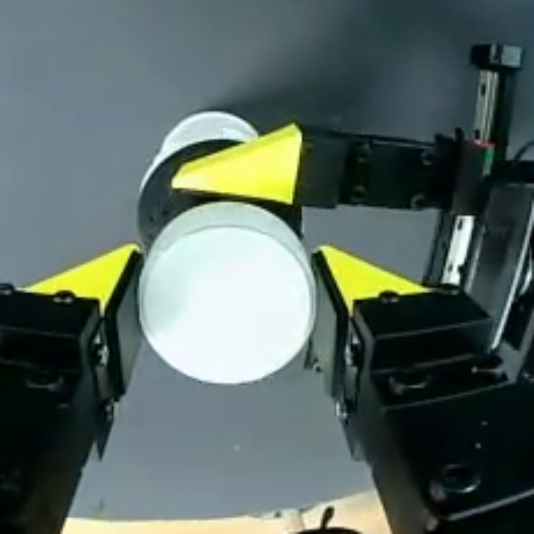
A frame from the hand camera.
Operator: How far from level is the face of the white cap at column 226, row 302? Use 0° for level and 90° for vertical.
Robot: 10°
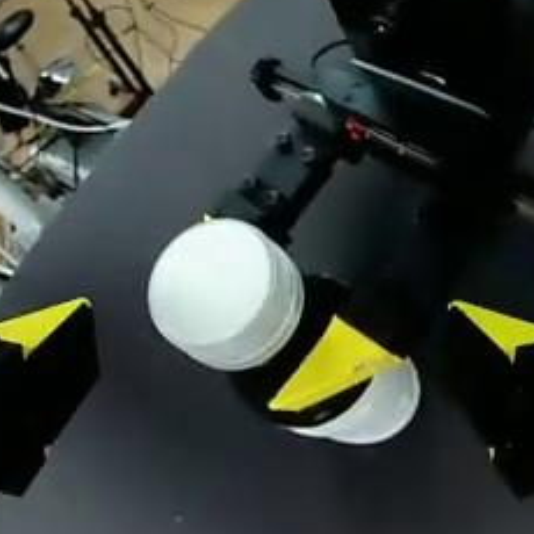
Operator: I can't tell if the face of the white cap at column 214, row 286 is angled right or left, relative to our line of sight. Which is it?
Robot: Left
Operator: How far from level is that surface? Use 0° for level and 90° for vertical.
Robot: 7°
